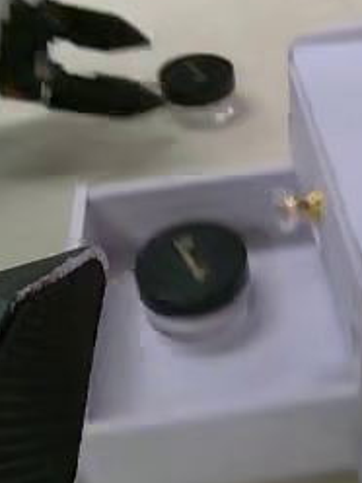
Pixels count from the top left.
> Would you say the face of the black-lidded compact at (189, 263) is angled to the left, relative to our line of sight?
yes
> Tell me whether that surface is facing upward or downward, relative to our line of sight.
upward
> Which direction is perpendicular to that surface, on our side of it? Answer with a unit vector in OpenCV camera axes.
x=-0.16, y=-0.68, z=-0.72
